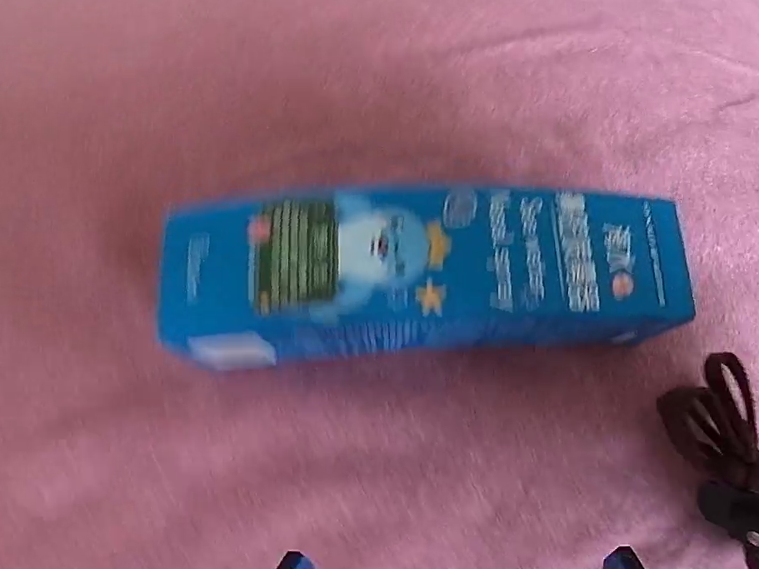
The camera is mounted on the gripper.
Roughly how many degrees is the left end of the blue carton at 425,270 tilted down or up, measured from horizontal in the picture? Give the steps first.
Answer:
Ends: left 156,296; right 695,275
Result: Down by 2°
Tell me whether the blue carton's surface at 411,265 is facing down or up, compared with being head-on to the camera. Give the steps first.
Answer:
Normal (right, down, forward): [-0.01, -0.30, -0.95]
Result: Up
